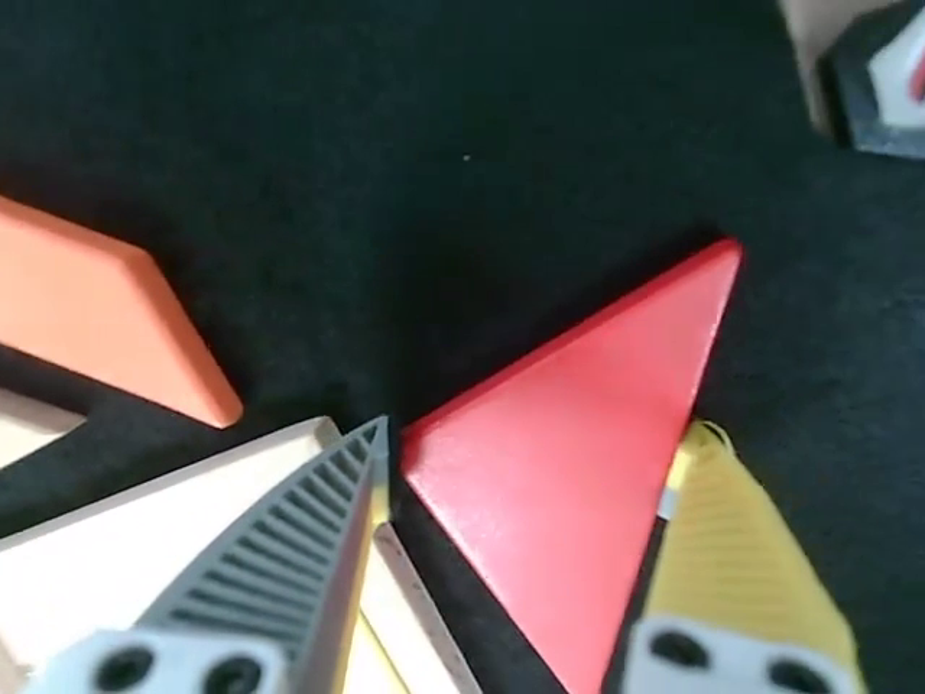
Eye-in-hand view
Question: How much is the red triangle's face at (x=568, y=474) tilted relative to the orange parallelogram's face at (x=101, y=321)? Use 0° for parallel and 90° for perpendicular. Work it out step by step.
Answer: Normal (right, down, forward): x=-0.11, y=0.38, z=-0.92
Other normal: x=-0.16, y=0.39, z=-0.91
Result: 3 degrees

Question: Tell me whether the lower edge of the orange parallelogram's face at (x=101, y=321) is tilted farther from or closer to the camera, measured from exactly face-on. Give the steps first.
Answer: Normal (right, down, forward): x=-0.16, y=0.39, z=-0.91
Result: farther

